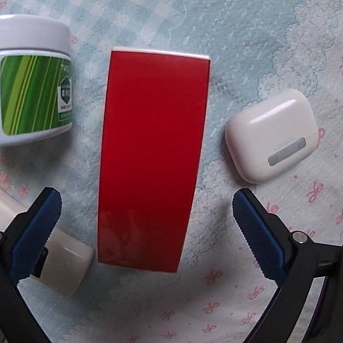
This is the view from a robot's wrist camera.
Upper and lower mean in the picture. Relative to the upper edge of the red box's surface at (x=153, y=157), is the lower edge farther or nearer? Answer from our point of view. Farther
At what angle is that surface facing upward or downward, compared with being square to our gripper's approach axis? 10° up
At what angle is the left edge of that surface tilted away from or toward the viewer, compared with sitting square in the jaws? 5° away
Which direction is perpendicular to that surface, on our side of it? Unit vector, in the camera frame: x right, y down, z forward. [0.04, 0.27, -0.96]
